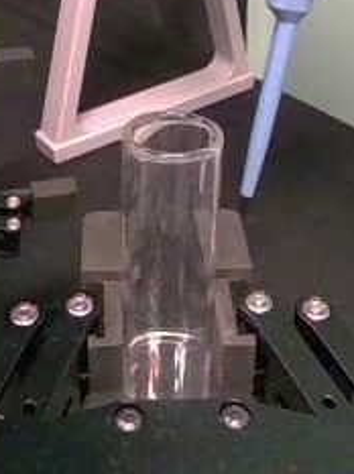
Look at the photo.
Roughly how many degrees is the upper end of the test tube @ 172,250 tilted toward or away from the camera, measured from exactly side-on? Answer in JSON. {"direction": "toward", "degrees": 23}
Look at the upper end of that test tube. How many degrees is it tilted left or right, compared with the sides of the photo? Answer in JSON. {"direction": "right", "degrees": 2}
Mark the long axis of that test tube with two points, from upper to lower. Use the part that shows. 178,112 and 165,401
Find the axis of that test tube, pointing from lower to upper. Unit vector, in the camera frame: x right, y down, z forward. (0.05, -0.93, -0.37)
